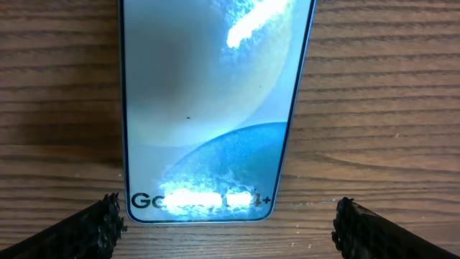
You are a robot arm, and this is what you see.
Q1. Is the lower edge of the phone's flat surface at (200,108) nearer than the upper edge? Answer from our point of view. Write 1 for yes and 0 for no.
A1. 0

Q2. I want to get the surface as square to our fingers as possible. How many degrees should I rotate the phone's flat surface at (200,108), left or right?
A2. Turn it left by 9 degrees

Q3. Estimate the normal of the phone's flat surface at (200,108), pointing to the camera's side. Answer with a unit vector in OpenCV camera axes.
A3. (0.14, 0.36, -0.92)

